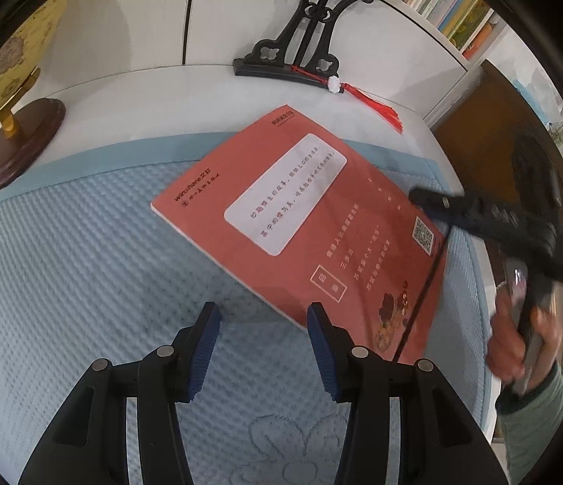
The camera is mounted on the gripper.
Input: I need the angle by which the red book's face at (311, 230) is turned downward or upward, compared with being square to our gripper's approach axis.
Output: 35 degrees up
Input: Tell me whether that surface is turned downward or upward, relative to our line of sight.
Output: up
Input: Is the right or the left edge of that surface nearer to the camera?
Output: left
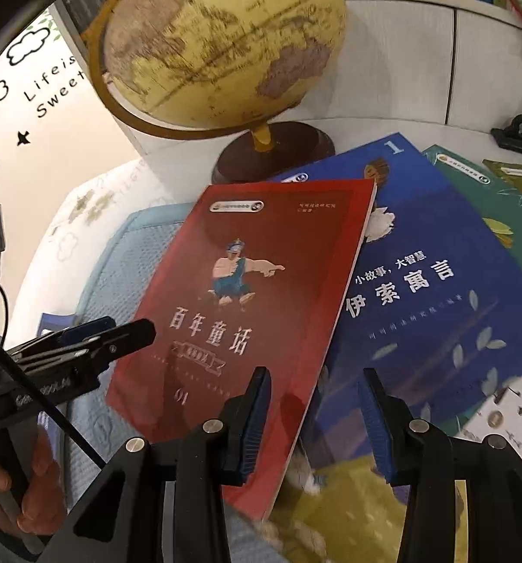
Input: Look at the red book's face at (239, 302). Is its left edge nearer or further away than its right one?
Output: further away
